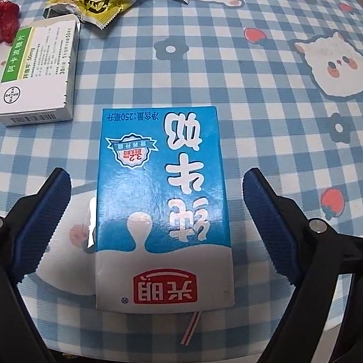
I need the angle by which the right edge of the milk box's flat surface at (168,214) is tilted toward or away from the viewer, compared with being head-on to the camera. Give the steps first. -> Normal (right, down, forward): (0.08, -0.24, -0.97)
Result: Away from the viewer by 2°
